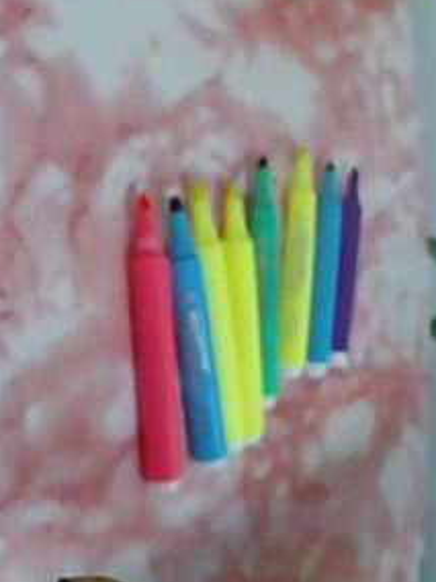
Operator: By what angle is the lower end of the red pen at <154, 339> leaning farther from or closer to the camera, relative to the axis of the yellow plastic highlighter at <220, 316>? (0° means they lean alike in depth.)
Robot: closer by 1°
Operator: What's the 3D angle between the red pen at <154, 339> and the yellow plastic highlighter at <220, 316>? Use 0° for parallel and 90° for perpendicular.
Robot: 5°
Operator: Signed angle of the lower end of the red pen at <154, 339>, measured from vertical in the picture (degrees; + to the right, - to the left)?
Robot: 4
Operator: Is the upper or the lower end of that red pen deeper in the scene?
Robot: lower
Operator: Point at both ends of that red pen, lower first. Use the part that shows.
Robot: <163, 481> and <142, 195>
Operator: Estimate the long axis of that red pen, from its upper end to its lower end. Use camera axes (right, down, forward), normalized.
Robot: [0.08, 0.98, 0.15]
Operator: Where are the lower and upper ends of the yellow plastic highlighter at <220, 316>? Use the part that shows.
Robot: <239, 446> and <198, 184>
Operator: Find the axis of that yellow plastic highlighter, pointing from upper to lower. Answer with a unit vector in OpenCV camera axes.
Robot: [0.17, 0.97, 0.18]
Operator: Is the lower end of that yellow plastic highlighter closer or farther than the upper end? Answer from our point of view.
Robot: farther
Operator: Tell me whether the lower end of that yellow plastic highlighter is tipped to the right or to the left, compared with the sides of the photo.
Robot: right
